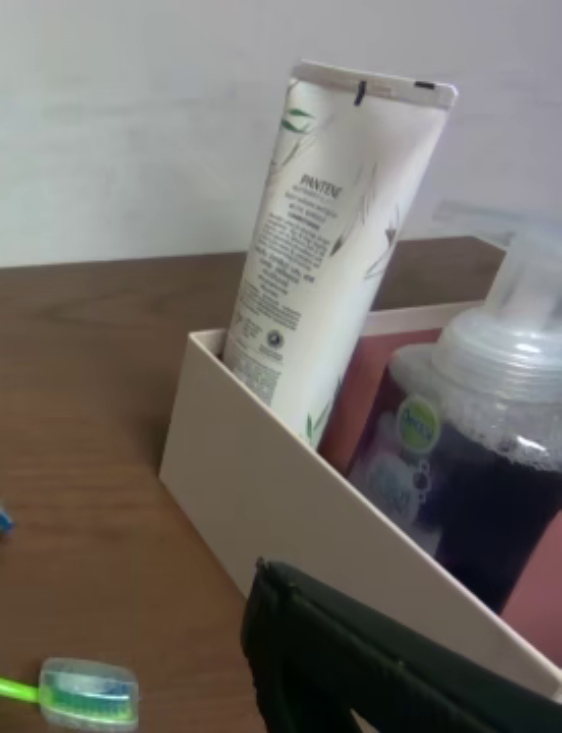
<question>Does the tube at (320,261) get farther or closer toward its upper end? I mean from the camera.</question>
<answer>Closer.</answer>
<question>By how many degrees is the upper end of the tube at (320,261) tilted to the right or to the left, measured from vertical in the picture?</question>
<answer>Right by 17°.</answer>
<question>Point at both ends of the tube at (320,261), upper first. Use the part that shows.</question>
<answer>(379,63) and (268,434)</answer>
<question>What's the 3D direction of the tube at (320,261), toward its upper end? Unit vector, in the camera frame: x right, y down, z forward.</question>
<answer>x=0.23, y=-0.90, z=-0.37</answer>
